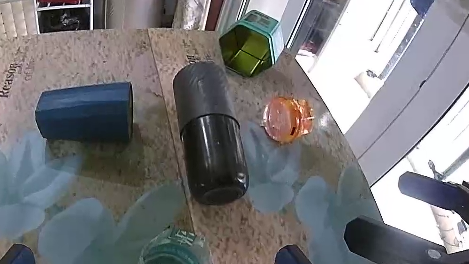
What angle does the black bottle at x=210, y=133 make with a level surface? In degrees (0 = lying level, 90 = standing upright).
8°
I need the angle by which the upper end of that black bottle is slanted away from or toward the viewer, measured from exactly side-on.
away by 31°
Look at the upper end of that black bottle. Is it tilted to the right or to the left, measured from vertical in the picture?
left
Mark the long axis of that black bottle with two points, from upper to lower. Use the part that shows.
x=195, y=62 and x=222, y=204
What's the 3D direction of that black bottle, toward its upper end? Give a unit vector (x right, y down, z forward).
[-0.20, -0.86, 0.47]
